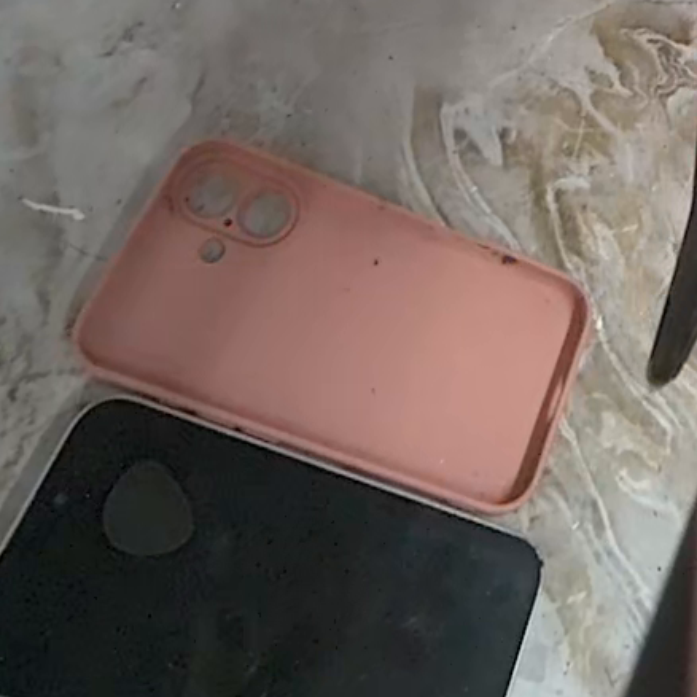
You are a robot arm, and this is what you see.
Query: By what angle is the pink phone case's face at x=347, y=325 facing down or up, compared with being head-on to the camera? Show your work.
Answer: Normal (right, down, forward): [0.05, -0.20, -0.98]
Result: Up by 12°.
